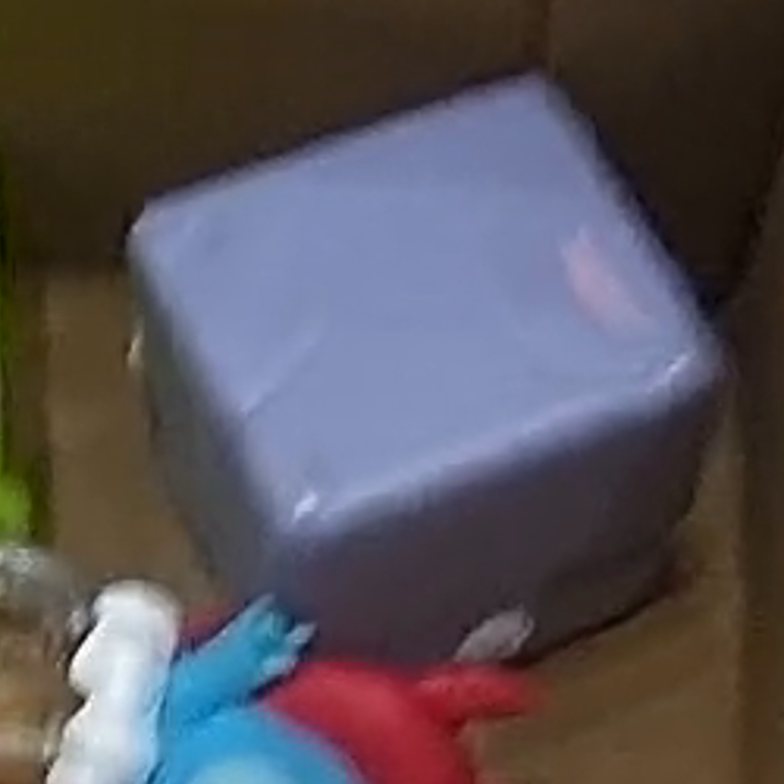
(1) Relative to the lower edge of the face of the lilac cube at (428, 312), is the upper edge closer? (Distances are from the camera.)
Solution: No.
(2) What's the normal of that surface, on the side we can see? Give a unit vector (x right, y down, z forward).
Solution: (0.03, -0.50, -0.87)
